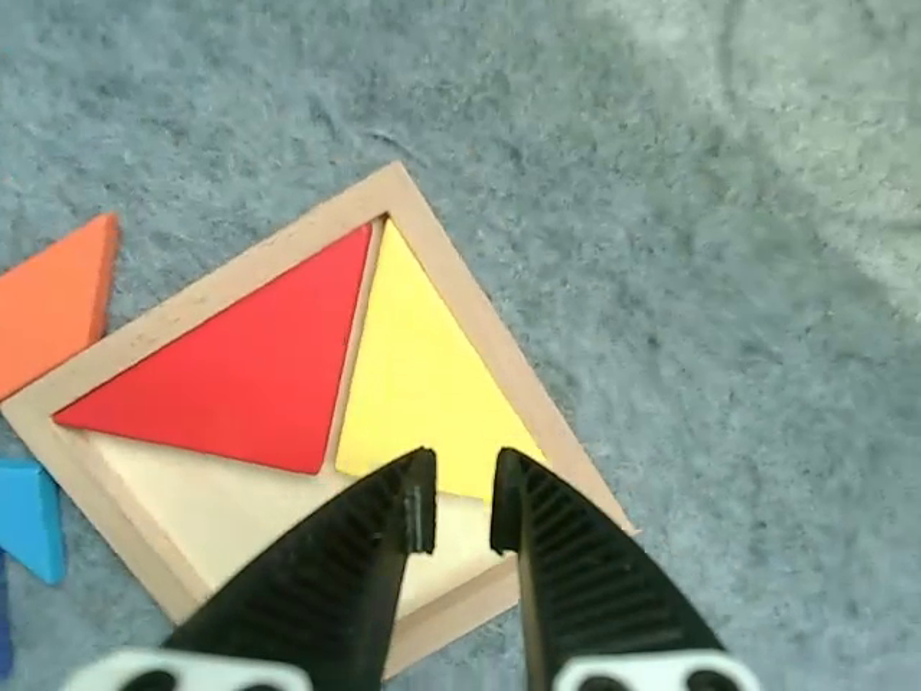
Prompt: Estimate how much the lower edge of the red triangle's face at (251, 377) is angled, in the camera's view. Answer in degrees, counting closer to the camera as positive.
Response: -13

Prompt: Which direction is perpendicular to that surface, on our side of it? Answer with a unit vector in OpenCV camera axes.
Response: (0.02, 0.17, -0.99)

